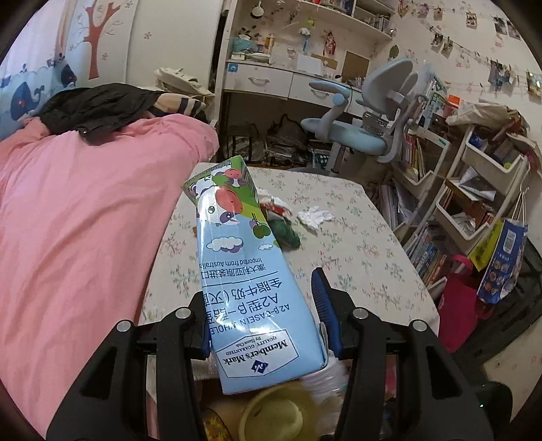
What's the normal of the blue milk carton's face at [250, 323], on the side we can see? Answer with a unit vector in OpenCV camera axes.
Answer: (0.00, -0.68, -0.74)
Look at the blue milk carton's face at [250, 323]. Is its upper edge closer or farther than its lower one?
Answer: Farther
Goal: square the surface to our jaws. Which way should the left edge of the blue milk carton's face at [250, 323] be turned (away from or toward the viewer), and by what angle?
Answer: Turn it toward the viewer by 1°
